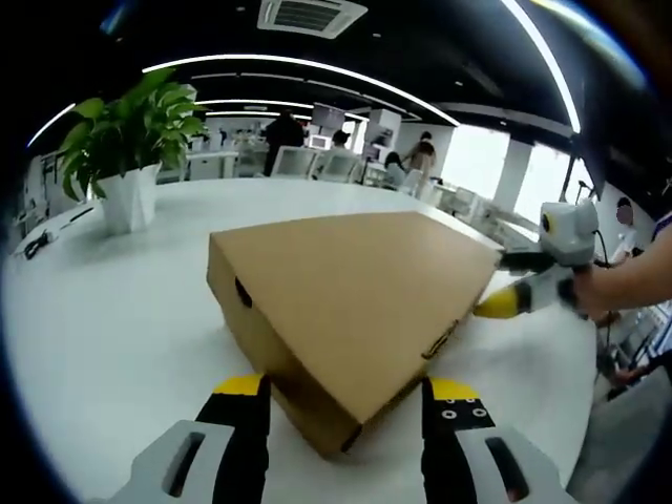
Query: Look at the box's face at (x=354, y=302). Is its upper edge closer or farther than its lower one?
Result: farther
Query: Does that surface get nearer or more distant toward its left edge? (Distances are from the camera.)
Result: nearer
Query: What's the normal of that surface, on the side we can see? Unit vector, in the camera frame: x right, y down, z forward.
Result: x=0.18, y=-0.85, z=-0.49
